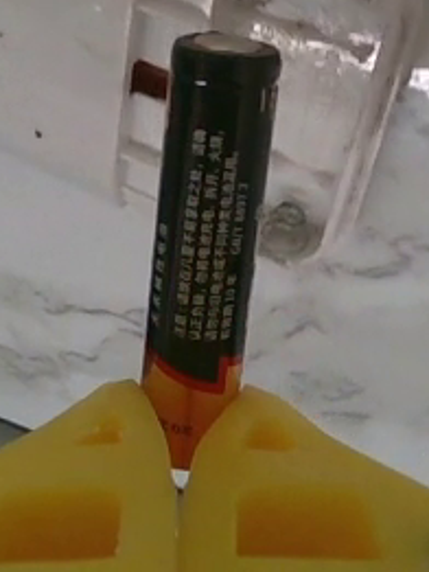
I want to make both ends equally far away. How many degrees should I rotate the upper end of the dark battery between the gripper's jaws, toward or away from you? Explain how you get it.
Ends: upper (229,32); lower (177,467)
Axis, lower to upper (right, down, forward): (0.12, -0.89, -0.44)
Result: turn it 25° away from me
